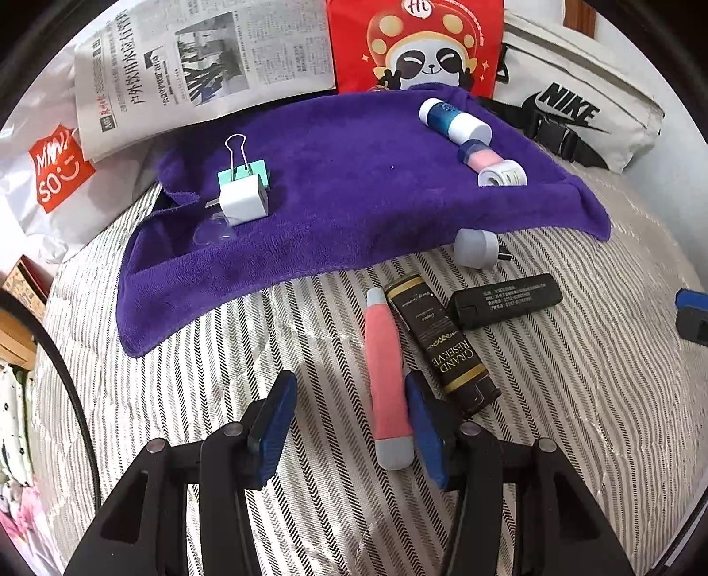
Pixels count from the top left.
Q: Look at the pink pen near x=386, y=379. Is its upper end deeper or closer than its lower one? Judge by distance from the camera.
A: deeper
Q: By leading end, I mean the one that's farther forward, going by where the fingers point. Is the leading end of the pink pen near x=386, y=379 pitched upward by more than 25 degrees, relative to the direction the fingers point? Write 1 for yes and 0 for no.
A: 1
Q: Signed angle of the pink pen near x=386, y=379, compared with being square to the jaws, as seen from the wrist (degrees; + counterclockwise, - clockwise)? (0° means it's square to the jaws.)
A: 4
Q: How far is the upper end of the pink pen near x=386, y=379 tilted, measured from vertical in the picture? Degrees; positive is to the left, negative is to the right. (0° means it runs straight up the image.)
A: 5
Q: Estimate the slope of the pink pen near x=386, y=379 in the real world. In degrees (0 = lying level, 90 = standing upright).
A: 2 degrees
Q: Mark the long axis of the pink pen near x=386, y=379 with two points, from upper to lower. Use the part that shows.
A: x=376, y=287 and x=394, y=470
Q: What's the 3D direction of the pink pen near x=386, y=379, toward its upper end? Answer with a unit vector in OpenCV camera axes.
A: x=-0.07, y=-0.87, z=0.49
